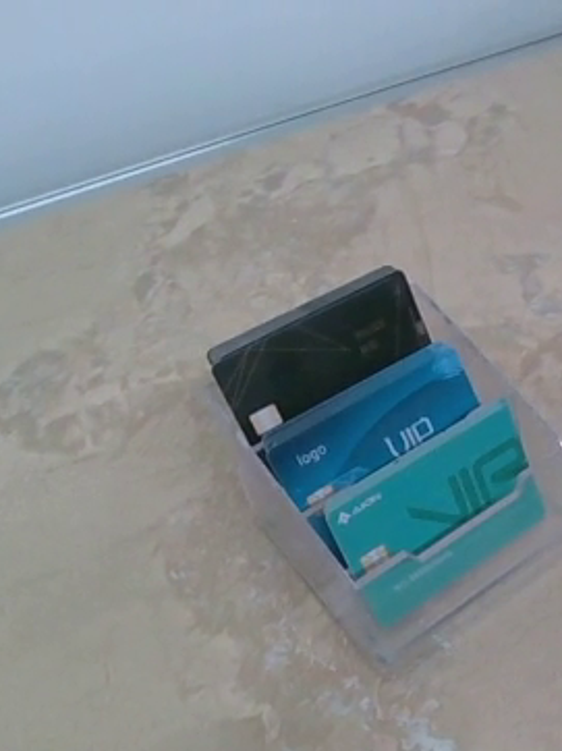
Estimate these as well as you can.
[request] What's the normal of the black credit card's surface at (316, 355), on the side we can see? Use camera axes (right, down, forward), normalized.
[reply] [0.29, -0.01, -0.96]
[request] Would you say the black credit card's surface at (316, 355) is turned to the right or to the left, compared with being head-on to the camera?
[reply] Right.
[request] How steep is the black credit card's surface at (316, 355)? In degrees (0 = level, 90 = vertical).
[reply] 51 degrees.
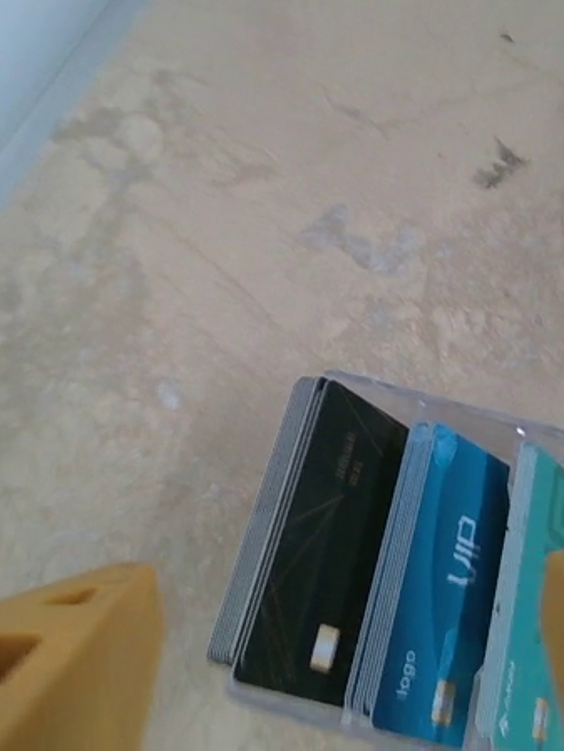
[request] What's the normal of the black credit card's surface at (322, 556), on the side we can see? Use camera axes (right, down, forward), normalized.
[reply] [0.57, -0.12, -0.81]
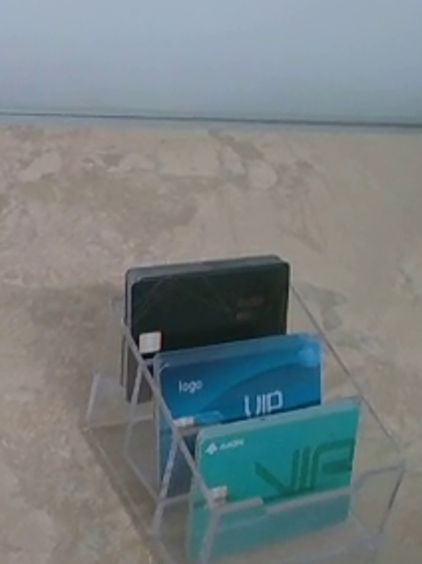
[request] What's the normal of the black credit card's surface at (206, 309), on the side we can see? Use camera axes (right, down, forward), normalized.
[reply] [0.65, 0.08, -0.76]
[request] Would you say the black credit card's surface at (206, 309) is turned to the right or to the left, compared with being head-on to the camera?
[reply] Right.
